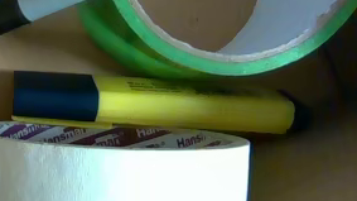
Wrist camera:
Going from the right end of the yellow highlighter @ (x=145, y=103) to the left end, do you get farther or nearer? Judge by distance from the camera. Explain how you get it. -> Ends: left (x=13, y=93); right (x=309, y=117)
Axis, right to left (right, down, forward): (-0.91, -0.09, -0.40)
Result: nearer
